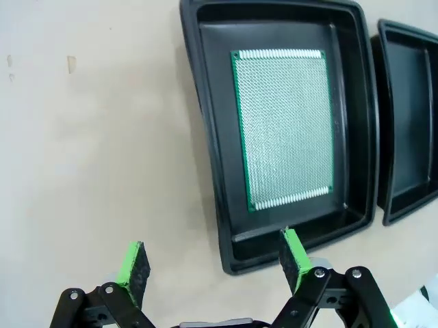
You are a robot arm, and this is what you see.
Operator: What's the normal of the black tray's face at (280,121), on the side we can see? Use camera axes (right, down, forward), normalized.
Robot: x=0.20, y=0.22, z=-0.95
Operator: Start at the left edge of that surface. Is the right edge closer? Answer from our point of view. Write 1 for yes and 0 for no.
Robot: 0
